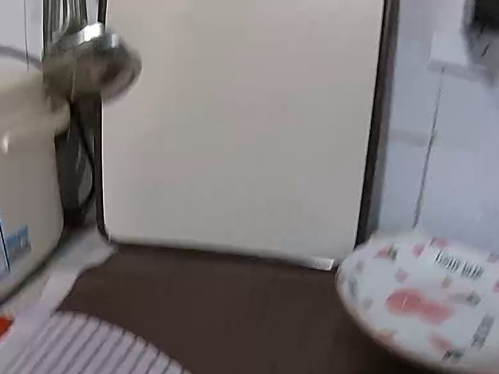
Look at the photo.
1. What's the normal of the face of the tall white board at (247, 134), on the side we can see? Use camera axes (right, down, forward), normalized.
(-0.29, 0.15, -0.95)
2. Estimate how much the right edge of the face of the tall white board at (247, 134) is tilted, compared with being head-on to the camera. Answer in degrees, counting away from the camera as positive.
-17
